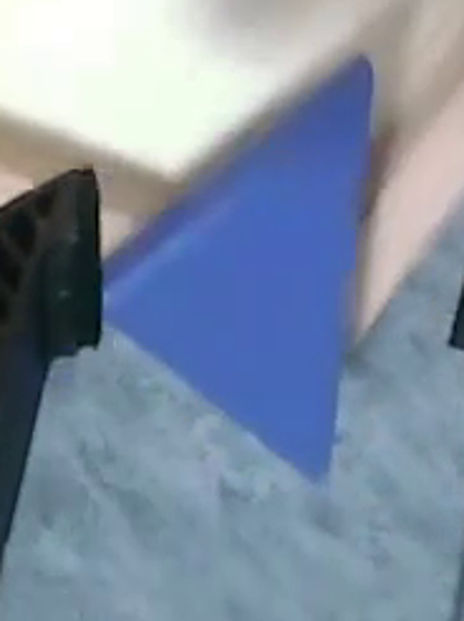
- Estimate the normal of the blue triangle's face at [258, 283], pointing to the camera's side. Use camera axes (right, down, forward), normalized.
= x=0.19, y=0.53, z=-0.83
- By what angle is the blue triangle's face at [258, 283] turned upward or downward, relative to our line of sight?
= down by 31°
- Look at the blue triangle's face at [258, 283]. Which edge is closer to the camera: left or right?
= left
